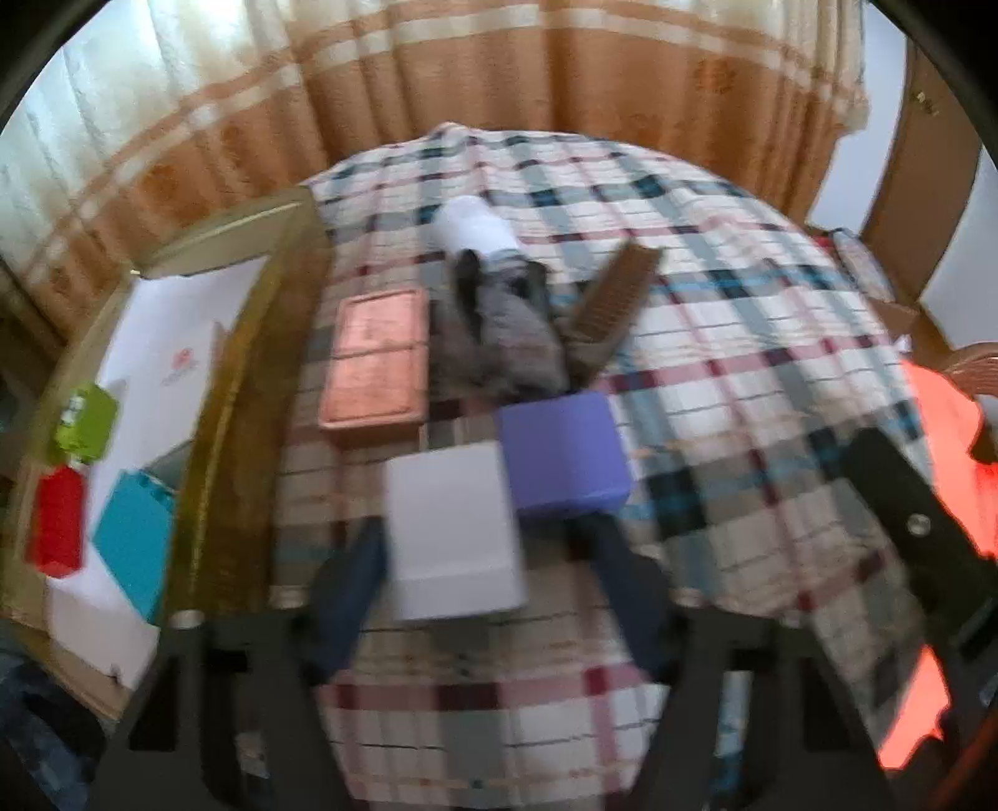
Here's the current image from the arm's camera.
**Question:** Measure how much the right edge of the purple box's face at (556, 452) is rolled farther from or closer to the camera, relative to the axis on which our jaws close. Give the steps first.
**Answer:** Normal (right, down, forward): x=-0.06, y=-0.44, z=-0.90
Line between the fingertips: x=1.00, y=0.01, z=0.04
Result: closer by 6 degrees

